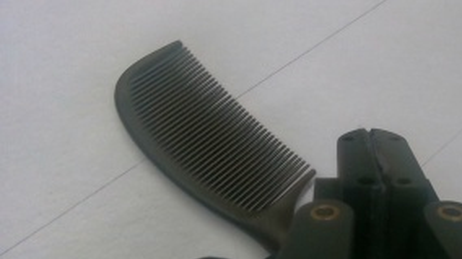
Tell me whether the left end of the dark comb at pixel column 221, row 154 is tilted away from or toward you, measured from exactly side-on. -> away from me
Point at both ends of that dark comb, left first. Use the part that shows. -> column 128, row 69 and column 299, row 225
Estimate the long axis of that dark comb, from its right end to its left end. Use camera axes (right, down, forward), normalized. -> (-0.67, -0.62, 0.40)
